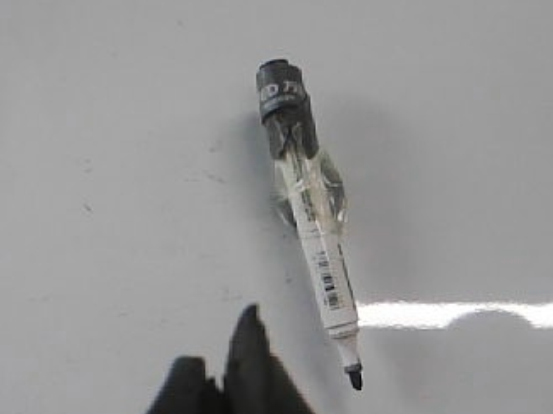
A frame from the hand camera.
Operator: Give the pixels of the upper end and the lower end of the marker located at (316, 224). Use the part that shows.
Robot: (275, 59) and (358, 389)
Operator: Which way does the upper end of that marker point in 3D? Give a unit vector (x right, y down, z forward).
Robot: (-0.24, -0.96, 0.12)
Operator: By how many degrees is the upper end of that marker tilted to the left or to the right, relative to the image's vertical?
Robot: 14 degrees left
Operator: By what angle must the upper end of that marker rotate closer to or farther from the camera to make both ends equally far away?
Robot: turn it 5 degrees closer to the camera
